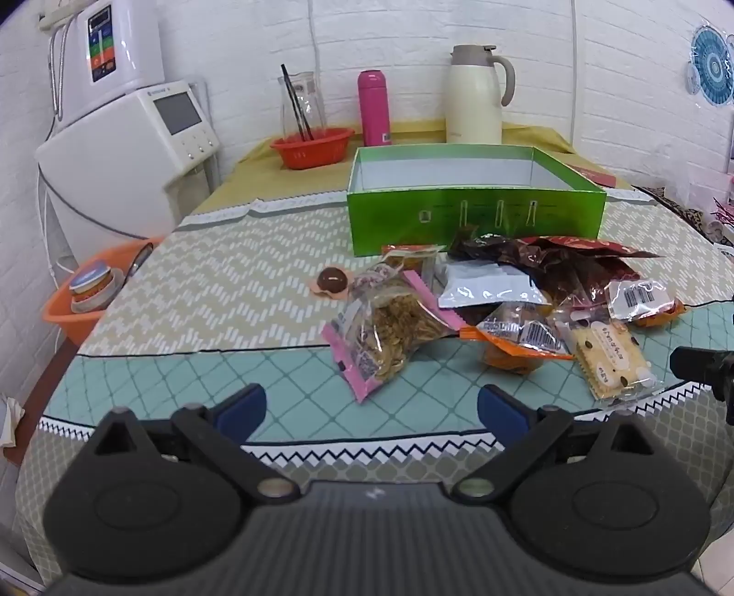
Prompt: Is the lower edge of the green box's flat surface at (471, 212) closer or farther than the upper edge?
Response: Farther

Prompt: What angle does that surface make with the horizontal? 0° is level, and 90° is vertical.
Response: 89°

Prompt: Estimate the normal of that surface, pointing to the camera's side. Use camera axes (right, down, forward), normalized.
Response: x=-0.02, y=0.62, z=-0.78

